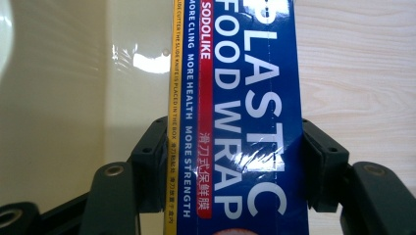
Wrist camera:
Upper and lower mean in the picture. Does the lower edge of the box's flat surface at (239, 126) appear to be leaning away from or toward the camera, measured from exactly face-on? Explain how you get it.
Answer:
Normal (right, down, forward): (0.05, -0.19, -0.98)
Result: Toward the camera.
